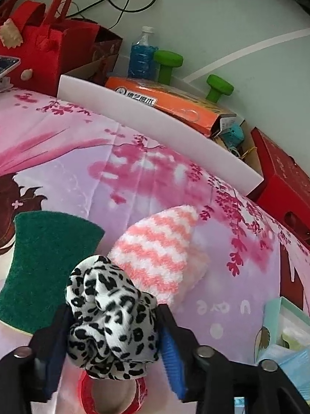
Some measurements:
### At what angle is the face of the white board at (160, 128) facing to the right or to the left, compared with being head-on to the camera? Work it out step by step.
Normal (right, down, forward): [-0.13, 0.53, -0.84]
Result: 5 degrees left

